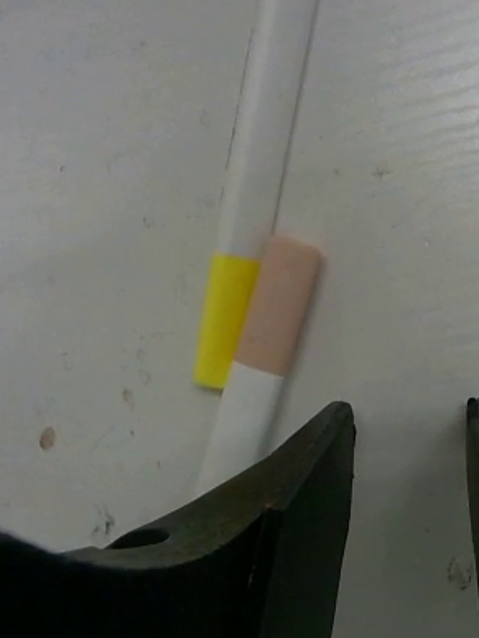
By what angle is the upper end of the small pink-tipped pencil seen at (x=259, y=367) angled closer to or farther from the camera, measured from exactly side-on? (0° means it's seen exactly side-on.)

Closer by 14°

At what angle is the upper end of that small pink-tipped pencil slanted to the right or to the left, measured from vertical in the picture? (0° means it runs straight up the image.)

Right by 18°

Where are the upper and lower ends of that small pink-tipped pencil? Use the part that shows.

(x=299, y=241) and (x=218, y=499)

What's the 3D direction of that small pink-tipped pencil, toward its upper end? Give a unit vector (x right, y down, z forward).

(0.28, -0.94, -0.17)

